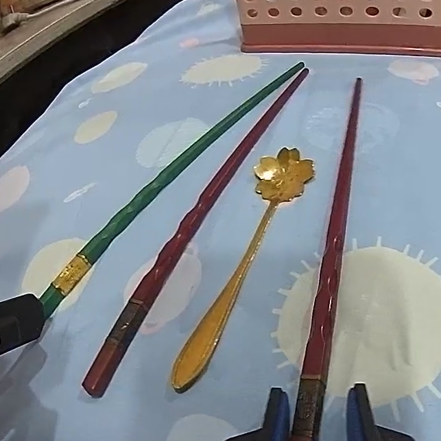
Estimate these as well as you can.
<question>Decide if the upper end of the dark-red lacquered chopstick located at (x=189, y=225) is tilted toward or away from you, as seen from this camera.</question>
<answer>Away</answer>
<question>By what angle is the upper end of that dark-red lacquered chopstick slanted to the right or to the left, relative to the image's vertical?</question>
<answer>34° right</answer>
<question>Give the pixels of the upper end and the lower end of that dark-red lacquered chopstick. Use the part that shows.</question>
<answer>(x=307, y=69) and (x=89, y=394)</answer>
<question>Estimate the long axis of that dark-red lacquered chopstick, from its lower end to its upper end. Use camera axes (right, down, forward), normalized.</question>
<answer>(0.44, -0.69, 0.58)</answer>
